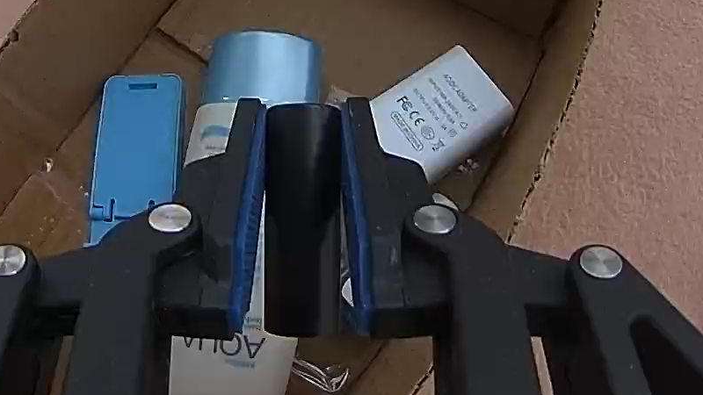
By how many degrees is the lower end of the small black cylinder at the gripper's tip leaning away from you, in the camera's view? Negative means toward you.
7

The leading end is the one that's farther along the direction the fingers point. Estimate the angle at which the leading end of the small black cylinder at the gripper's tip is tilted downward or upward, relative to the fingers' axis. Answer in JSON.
{"direction": "up", "degrees": 56}

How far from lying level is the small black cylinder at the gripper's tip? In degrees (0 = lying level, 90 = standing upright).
15 deg.

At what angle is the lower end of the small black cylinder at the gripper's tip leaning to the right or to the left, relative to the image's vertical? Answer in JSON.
{"direction": "none", "degrees": 0}

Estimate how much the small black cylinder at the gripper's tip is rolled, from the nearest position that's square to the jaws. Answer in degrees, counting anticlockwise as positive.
0

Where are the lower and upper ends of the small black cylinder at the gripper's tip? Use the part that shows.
column 302, row 336 and column 302, row 104

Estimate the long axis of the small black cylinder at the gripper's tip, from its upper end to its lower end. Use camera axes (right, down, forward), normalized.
[0.01, 1.00, 0.08]

